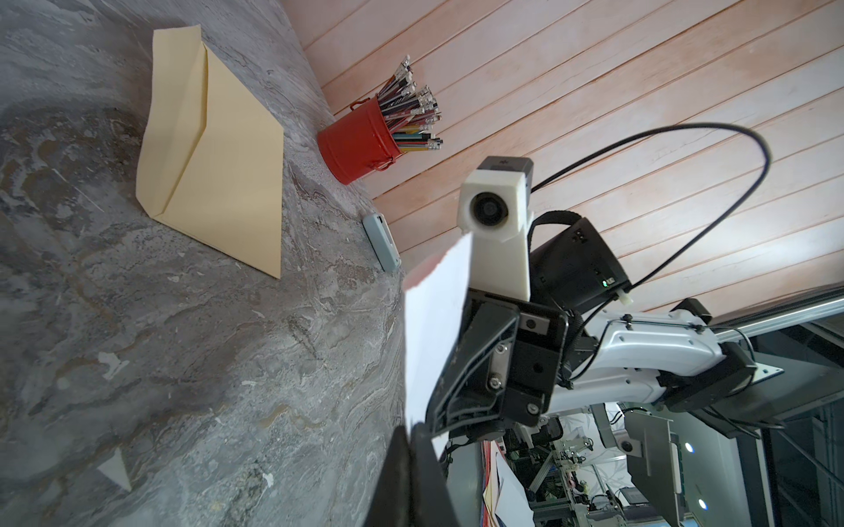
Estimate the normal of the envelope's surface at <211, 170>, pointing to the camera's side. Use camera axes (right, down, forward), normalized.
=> [0.90, -0.37, -0.25]
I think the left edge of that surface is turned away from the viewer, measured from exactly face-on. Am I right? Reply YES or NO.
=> NO
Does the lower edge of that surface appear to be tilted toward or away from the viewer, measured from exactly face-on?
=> Toward.
